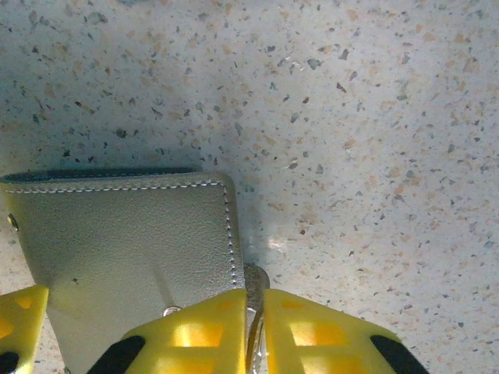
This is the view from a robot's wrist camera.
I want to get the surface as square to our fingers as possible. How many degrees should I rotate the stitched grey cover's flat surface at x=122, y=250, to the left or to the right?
turn it right by 3 degrees
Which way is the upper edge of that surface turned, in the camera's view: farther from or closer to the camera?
closer
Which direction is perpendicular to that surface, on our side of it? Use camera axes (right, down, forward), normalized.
[-0.07, 0.32, -0.95]
